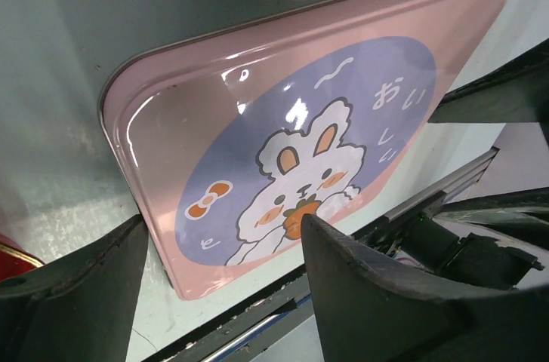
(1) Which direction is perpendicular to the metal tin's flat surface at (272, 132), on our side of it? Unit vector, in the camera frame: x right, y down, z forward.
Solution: (0.54, 0.70, -0.48)
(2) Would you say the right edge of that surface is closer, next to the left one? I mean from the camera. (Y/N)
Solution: N
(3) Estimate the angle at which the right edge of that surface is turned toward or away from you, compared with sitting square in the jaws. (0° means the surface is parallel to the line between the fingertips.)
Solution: away from me by 28°
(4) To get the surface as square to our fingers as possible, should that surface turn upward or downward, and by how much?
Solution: turn it upward by 2°
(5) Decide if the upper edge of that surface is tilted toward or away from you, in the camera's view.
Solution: toward me
